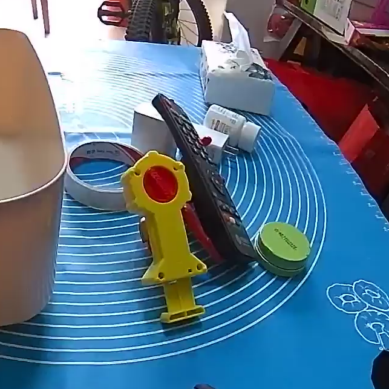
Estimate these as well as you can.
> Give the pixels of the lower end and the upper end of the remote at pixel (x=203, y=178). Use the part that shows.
(x=239, y=266) and (x=163, y=91)
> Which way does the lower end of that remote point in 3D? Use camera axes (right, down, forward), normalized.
(0.33, 0.83, -0.45)
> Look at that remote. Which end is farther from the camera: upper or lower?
The upper end.
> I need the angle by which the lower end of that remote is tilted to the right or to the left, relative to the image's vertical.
To the right by 23°.
